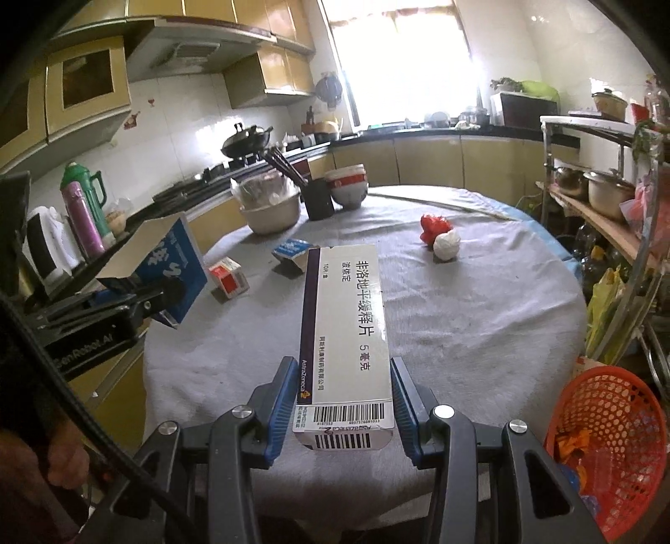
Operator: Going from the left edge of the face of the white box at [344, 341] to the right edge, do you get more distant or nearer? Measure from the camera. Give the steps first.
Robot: Normal (right, down, forward): (-0.16, -0.69, -0.71)
Result: nearer
